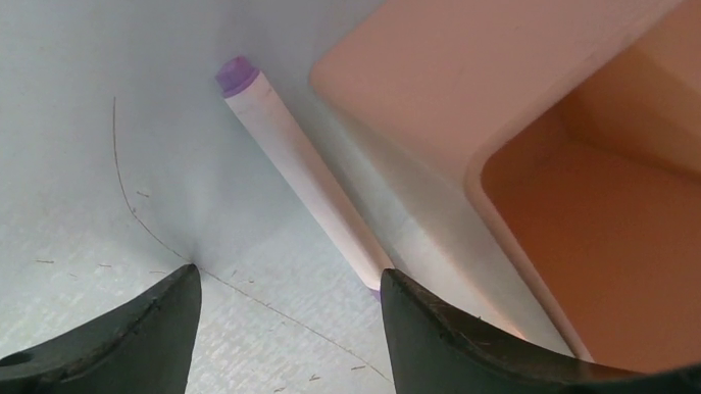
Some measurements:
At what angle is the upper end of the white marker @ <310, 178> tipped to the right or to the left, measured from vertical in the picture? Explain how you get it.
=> Ends: upper <225, 64>; lower <391, 288>
Result: To the left by 36°.
